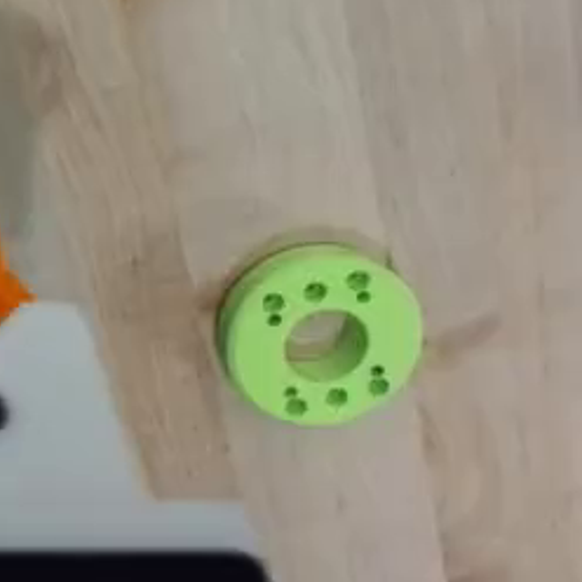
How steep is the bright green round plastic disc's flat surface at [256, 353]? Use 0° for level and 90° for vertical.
1°

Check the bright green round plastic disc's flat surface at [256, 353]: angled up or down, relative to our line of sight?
down

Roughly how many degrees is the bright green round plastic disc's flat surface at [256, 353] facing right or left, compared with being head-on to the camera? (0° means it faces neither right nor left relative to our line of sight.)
right by 24°

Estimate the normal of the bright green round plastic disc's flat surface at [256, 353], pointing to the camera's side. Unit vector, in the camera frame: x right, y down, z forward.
x=0.40, y=0.39, z=-0.83

